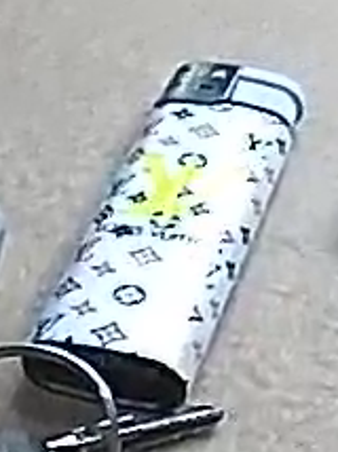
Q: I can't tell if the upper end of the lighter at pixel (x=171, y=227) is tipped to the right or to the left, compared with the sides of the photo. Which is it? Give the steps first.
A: Ends: upper (x=249, y=63); lower (x=96, y=394)
Result: Right
